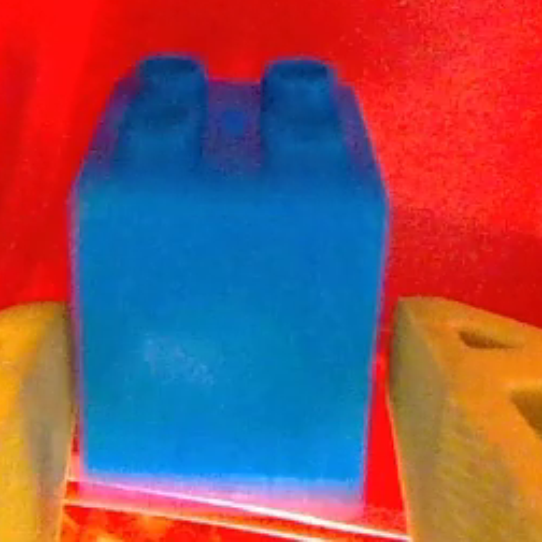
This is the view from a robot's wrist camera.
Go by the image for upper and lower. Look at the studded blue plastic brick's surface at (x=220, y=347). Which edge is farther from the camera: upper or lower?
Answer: the lower edge
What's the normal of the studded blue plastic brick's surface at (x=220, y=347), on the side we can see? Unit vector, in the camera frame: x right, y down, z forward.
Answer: [0.01, 0.52, -0.85]
